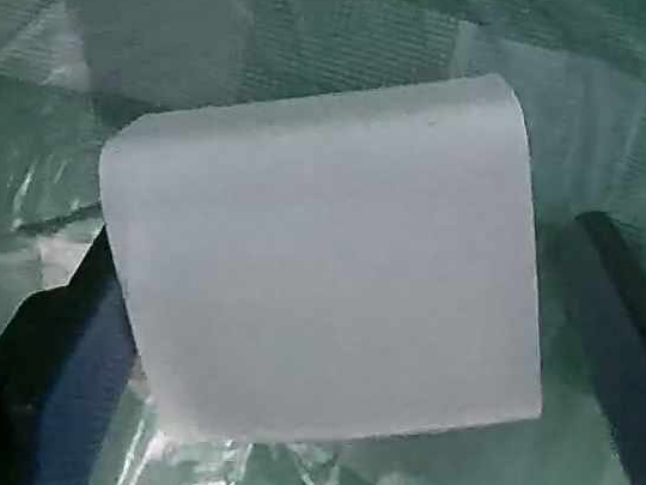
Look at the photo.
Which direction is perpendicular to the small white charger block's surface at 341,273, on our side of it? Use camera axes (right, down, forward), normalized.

x=-0.11, y=0.36, z=-0.93

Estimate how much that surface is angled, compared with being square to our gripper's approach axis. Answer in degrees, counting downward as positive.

-9

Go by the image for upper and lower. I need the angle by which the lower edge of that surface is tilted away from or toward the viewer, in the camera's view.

Away by 23 degrees.

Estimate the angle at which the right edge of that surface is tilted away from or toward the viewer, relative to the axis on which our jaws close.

Toward by 3 degrees.

